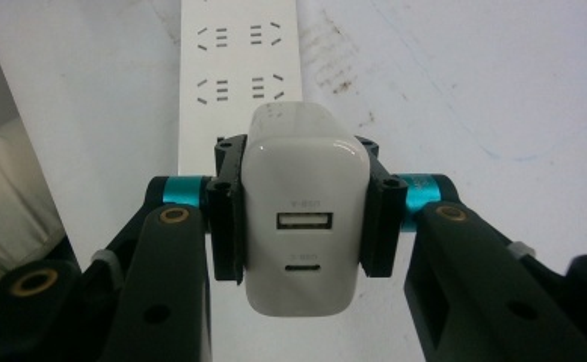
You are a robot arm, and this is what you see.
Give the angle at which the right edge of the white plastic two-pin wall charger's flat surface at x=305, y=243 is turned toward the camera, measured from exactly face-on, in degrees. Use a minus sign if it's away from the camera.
-7
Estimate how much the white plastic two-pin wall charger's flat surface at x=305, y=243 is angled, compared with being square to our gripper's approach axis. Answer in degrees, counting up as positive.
-3
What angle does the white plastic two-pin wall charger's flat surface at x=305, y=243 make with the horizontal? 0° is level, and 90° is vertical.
33 degrees
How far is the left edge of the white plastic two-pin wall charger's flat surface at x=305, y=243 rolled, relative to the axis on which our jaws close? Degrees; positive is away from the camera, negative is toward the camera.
0
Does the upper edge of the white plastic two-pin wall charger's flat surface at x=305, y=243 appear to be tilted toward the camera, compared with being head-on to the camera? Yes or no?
yes
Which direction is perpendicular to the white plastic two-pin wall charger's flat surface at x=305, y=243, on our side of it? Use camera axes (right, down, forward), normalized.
x=0.07, y=0.36, z=-0.93
